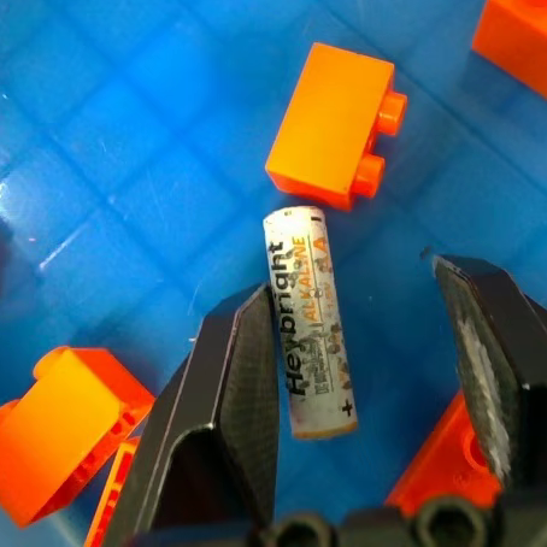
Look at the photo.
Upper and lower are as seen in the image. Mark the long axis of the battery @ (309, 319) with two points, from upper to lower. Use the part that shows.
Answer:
(290, 207) and (329, 436)
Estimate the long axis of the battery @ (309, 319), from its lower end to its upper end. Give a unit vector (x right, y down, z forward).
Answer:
x=-0.15, y=-0.96, z=0.25
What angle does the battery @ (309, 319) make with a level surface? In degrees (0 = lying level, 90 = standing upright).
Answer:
5°.
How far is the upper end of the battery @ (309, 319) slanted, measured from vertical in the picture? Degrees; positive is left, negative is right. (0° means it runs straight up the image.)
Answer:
10
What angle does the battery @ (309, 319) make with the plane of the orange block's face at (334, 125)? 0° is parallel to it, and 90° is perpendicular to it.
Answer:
3°.
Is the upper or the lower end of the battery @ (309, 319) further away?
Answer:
Upper.
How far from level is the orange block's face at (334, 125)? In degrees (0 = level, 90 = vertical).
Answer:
5°.
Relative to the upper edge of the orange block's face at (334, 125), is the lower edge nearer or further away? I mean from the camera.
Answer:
Nearer.
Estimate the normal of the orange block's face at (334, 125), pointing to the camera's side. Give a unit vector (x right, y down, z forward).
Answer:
x=-0.22, y=-0.17, z=-0.96
